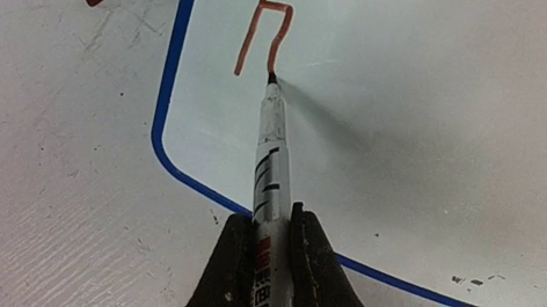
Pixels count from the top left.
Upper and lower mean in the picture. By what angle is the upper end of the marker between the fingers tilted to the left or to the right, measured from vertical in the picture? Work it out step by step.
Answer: Ends: upper <272, 73>; lower <271, 306>
Result: 0 degrees
